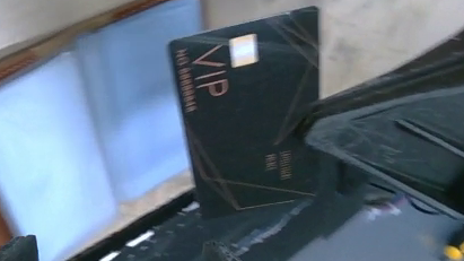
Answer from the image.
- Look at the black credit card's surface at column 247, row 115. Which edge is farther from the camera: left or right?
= The right edge.
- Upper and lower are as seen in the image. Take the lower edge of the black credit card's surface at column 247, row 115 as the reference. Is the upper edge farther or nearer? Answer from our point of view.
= Nearer.
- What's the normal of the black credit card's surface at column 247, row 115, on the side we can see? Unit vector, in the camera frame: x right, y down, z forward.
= x=0.26, y=0.44, z=-0.86
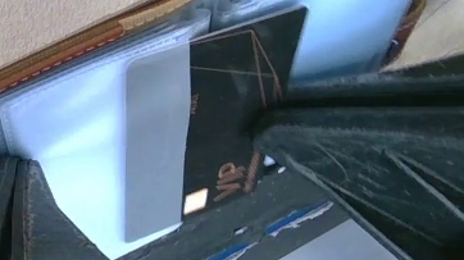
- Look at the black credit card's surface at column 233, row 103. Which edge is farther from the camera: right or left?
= The right edge.
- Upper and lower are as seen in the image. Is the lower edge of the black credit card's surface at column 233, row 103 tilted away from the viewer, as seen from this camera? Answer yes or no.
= Yes.
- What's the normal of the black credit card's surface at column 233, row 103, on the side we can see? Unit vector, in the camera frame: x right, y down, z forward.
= x=0.58, y=0.66, z=-0.48
